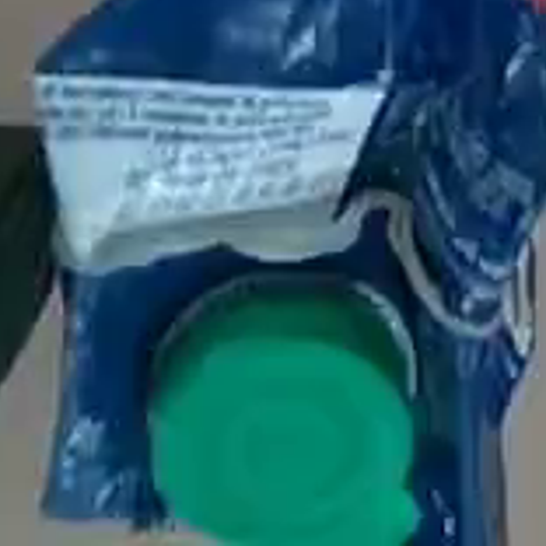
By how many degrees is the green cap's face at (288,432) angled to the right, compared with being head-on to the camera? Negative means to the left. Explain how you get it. Normal (right, down, forward): (-0.10, 0.53, -0.84)
Result: -6
